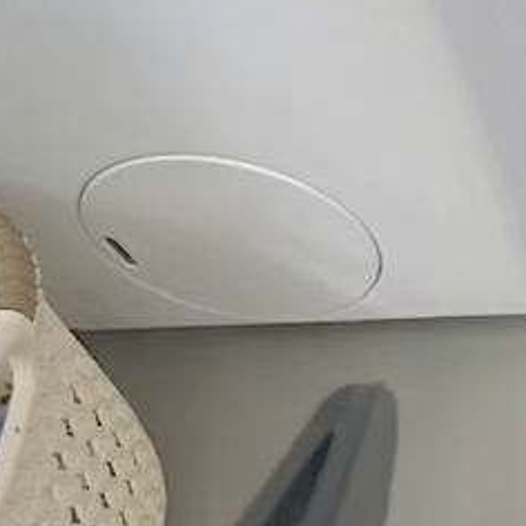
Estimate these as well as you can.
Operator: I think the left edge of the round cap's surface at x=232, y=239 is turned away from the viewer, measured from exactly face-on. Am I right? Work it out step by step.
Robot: Normal (right, down, forward): (-0.20, 0.84, -0.50)
Result: Yep.
